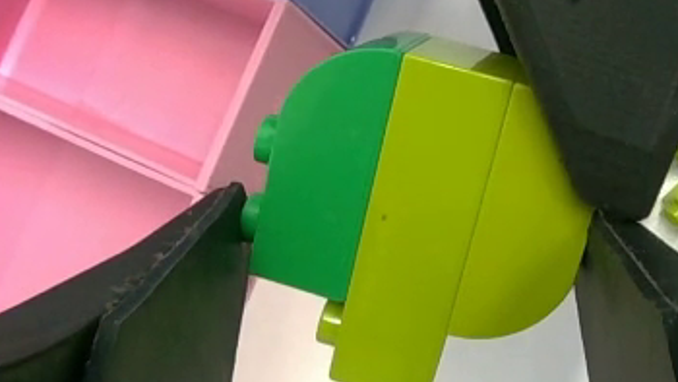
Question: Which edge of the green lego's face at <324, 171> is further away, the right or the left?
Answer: the left edge

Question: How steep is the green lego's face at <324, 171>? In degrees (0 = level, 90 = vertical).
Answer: 18 degrees

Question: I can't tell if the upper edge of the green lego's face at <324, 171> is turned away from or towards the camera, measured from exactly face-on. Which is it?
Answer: towards the camera

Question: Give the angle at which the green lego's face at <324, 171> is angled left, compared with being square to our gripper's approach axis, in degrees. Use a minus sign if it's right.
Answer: 15

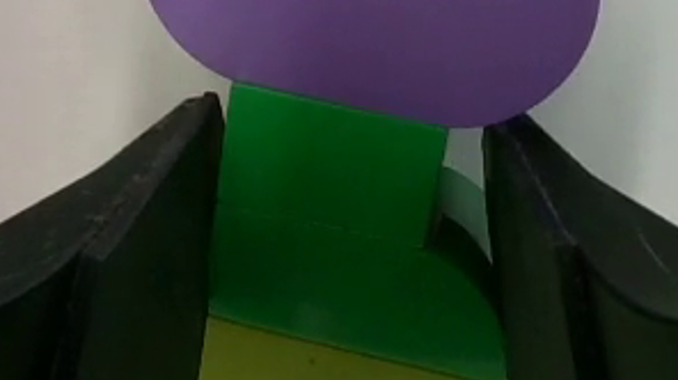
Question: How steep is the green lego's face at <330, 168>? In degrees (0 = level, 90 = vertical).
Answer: 5 degrees

